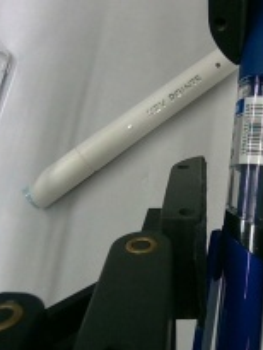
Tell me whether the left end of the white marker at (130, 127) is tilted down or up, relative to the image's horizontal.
Down
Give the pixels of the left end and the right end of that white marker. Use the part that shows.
(28, 199) and (229, 57)
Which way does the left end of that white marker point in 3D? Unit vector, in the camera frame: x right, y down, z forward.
[-0.80, 0.60, -0.03]
